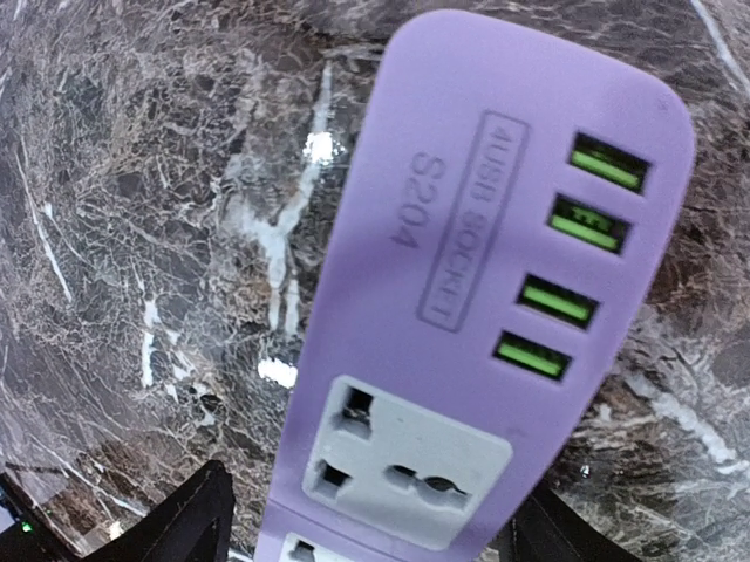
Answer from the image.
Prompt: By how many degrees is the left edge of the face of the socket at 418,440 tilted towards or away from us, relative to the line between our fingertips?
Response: 19 degrees away from us

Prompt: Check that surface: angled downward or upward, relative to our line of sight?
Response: downward

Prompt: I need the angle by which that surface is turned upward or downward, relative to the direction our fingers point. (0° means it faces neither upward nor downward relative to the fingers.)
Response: 12 degrees upward

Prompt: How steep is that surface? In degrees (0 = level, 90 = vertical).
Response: 1 degree

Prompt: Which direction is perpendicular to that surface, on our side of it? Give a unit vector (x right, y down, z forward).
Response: [-0.30, 0.22, -0.93]

